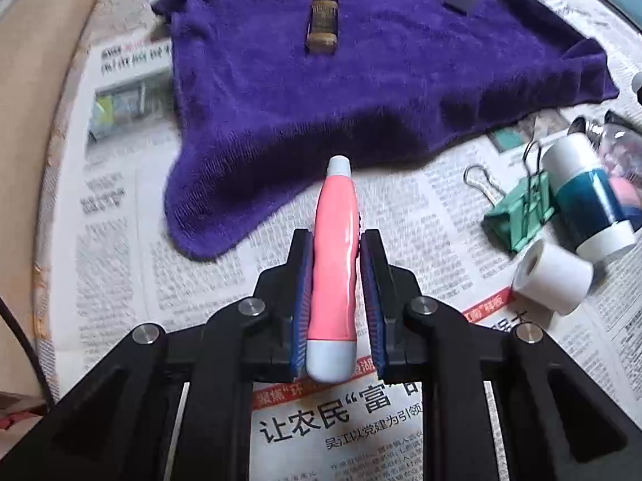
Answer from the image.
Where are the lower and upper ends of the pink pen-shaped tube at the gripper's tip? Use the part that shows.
(327,382) and (341,156)
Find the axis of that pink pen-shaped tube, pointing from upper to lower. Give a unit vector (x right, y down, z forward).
(-0.07, 0.94, -0.33)
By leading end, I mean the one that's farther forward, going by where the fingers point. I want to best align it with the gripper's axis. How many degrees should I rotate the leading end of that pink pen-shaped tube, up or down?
Turn it down by 40°
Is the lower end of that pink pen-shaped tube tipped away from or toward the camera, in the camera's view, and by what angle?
Toward by 17°
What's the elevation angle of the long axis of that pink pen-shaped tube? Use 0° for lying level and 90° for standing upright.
4°
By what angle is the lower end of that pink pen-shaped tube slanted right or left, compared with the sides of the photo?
Left by 3°
